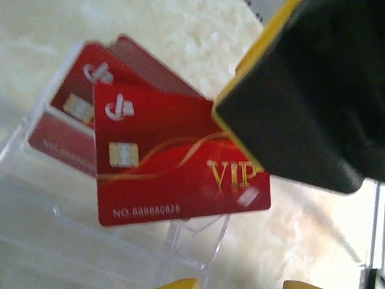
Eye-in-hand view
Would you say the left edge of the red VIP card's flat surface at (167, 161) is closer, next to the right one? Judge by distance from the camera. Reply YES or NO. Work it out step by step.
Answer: Normal (right, down, forward): x=0.46, y=-0.13, z=-0.88
Result: YES
